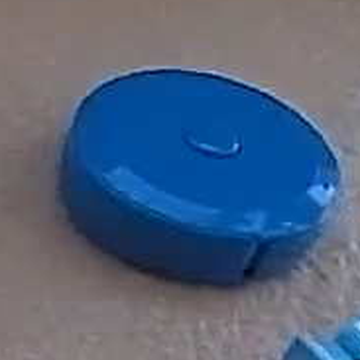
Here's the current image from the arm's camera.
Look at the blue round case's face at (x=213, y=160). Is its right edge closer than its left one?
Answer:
Nope
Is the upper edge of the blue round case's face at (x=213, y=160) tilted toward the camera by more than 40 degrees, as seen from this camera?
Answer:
Nope
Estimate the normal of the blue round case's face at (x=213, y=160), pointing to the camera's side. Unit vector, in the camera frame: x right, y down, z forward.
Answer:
[0.26, -0.75, -0.61]
